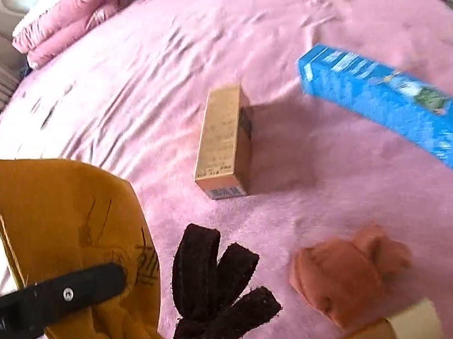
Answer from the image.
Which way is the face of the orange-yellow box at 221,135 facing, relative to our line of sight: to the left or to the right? To the left
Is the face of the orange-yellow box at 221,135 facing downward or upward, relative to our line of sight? Upward
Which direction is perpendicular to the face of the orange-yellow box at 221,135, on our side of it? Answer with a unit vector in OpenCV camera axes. x=-0.37, y=-0.57, z=-0.74
